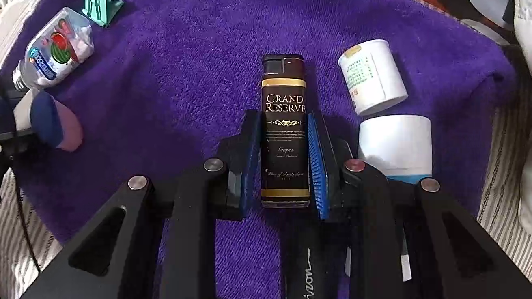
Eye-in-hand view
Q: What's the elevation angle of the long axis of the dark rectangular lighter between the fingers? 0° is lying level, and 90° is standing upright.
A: 1 deg
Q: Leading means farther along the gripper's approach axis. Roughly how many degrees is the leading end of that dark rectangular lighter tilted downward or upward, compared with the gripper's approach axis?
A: up by 48 deg
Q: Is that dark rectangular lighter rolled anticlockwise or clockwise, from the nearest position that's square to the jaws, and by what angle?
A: anticlockwise by 1 deg
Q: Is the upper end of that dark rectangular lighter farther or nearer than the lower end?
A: farther
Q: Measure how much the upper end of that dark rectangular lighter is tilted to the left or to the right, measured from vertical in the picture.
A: left by 1 deg
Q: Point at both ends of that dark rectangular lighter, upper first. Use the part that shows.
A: <283, 54> and <285, 208>
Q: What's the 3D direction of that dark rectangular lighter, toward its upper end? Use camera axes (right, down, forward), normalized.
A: x=0.01, y=-1.00, z=0.09
